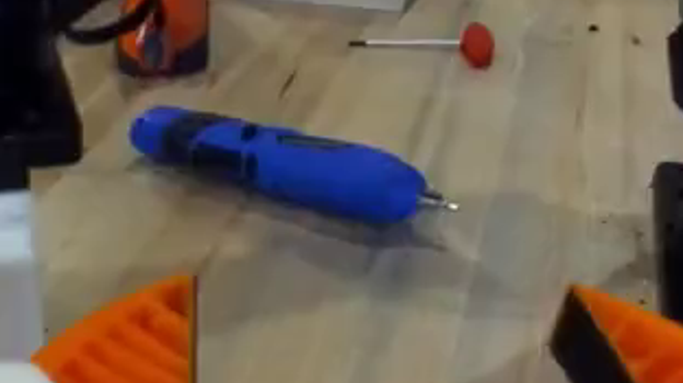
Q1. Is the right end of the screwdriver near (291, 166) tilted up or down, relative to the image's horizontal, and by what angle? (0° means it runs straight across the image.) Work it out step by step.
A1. Ends: right (455, 211); left (133, 123)
Result: Down by 15 deg

